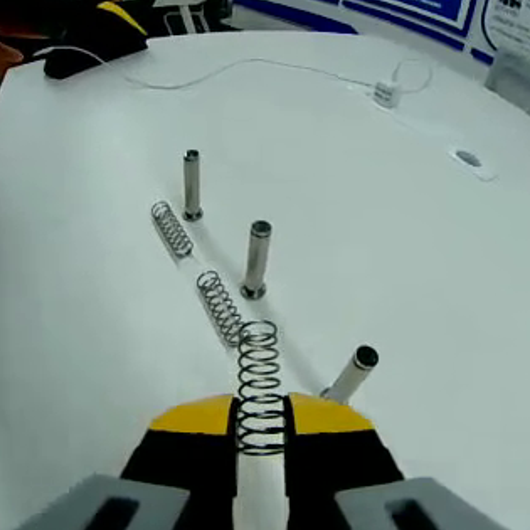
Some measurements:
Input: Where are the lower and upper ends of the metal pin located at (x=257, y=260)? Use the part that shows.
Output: (x=251, y=299) and (x=262, y=220)
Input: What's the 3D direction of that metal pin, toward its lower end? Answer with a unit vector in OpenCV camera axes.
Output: (-0.10, 0.65, 0.75)
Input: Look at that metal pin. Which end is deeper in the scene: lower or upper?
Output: the lower end
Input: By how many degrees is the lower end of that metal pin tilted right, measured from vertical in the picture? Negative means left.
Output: -8
